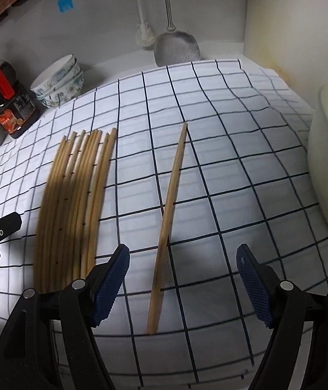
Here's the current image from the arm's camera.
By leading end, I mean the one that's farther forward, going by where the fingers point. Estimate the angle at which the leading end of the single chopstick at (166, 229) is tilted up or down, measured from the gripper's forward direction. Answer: 50° up
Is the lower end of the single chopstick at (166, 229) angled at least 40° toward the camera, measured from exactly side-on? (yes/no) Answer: no
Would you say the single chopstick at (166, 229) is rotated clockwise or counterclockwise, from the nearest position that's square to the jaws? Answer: clockwise
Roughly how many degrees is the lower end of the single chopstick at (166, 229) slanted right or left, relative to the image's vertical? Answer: 9° left
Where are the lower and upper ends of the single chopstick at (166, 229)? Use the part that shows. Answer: (150, 335) and (185, 122)
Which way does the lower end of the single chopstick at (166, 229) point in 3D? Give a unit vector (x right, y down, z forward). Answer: (-0.17, 0.88, -0.45)
